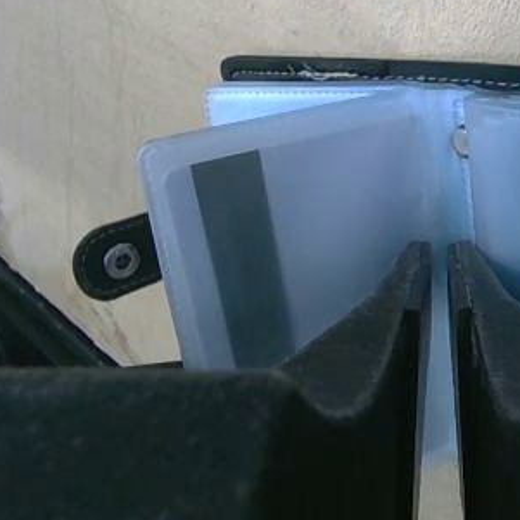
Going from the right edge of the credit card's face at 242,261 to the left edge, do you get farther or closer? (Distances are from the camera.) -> Closer.
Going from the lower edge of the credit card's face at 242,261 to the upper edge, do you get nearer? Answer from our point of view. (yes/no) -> Yes.
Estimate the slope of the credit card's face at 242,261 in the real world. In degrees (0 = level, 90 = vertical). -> 74 degrees.
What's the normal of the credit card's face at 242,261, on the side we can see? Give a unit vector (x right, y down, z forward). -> (0.37, 0.30, -0.88)
